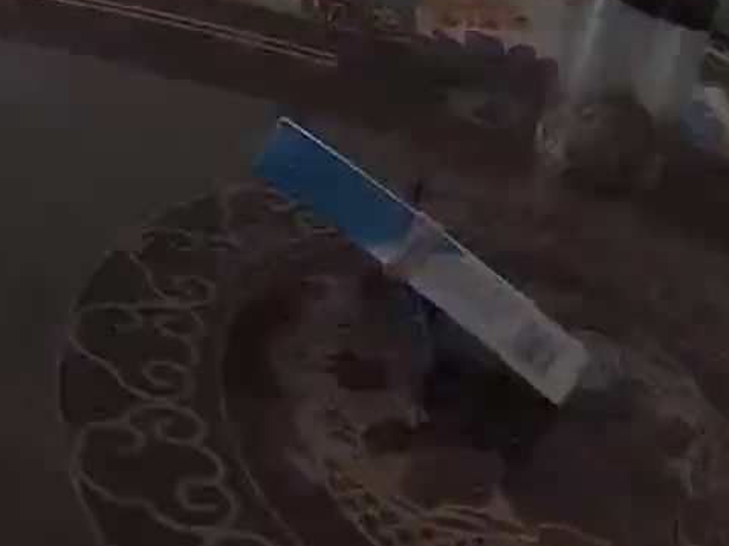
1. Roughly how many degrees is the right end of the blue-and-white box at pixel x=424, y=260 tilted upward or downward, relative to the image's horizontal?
38° downward.
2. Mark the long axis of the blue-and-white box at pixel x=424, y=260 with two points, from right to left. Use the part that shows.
x=577, y=387 and x=263, y=140
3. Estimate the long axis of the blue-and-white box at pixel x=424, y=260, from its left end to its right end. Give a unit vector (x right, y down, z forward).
[0.80, 0.60, -0.01]
